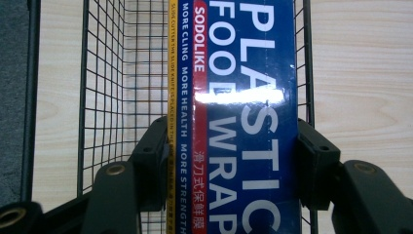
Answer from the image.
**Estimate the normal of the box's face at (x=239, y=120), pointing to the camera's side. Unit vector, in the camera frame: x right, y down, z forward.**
[0.12, -0.07, -0.99]

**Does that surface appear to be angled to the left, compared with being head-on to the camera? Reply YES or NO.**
NO

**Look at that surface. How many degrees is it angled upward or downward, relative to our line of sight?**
upward by 3°

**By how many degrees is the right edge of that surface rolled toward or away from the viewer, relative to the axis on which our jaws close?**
away from the viewer by 7°

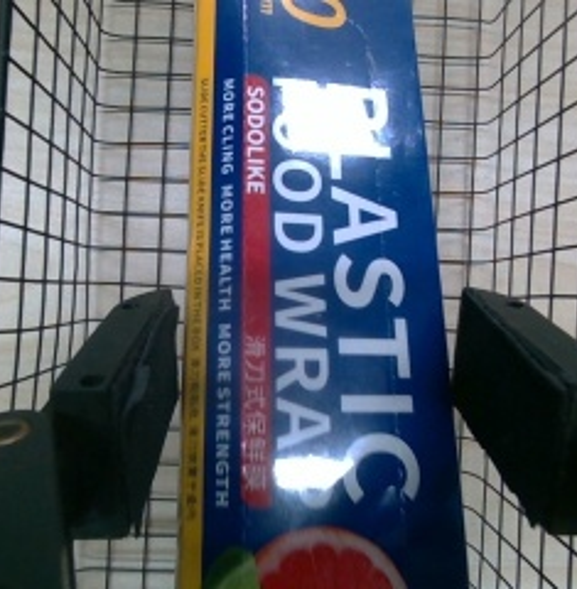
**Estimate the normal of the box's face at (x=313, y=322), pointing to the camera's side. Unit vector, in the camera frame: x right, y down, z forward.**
[0.14, -0.30, -0.94]

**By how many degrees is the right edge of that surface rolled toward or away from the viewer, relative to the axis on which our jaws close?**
away from the viewer by 6°

